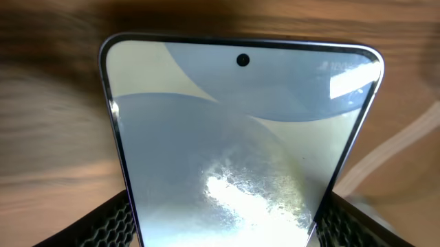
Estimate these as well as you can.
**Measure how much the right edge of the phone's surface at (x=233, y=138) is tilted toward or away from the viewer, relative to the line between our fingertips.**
Away by 2 degrees

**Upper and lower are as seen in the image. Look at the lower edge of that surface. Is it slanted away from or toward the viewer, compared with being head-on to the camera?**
Away

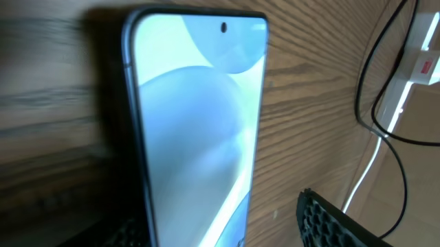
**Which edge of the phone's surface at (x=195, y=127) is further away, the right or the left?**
Right

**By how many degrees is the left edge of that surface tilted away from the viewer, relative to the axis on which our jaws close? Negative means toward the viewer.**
-47

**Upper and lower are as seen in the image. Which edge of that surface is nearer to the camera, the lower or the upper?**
Upper

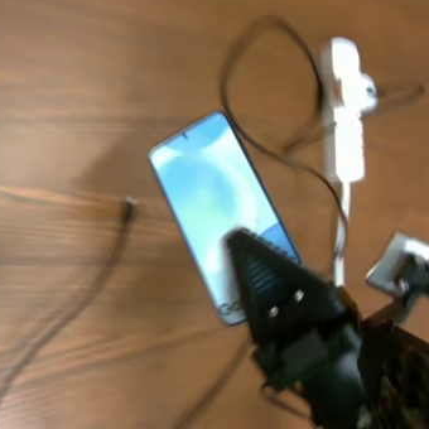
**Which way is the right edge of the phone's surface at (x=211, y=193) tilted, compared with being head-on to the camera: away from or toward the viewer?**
Toward

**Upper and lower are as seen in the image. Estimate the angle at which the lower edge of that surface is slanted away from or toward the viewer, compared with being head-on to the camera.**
Toward by 3 degrees

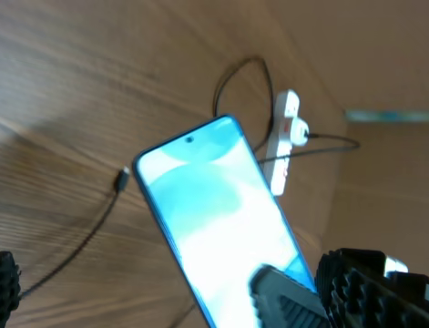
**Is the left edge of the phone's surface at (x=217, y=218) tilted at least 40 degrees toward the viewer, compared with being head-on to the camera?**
Nope

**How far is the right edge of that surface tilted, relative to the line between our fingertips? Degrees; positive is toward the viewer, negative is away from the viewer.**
-19

